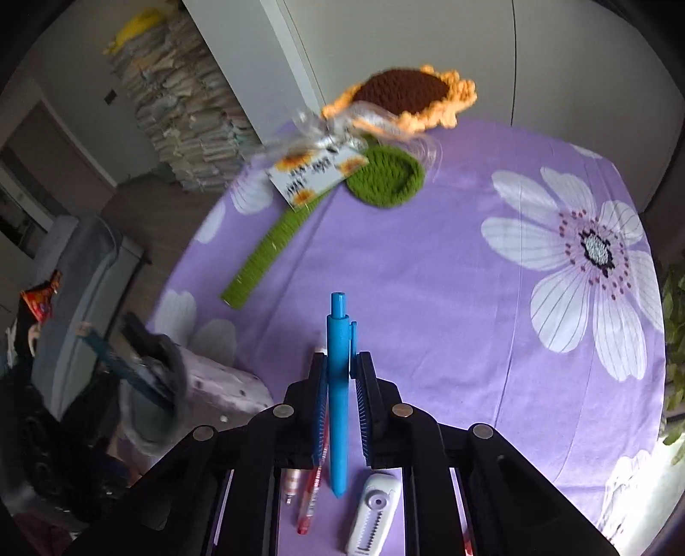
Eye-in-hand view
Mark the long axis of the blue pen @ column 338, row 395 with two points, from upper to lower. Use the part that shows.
column 338, row 292 and column 338, row 497
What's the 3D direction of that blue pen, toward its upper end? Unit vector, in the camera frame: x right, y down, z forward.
[0.01, -0.99, -0.14]
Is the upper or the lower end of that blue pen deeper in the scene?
The lower end.
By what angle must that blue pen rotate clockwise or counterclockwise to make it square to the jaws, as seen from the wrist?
0°.
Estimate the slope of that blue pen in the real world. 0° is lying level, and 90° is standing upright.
36°.
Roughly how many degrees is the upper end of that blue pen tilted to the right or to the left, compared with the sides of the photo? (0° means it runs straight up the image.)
0°.
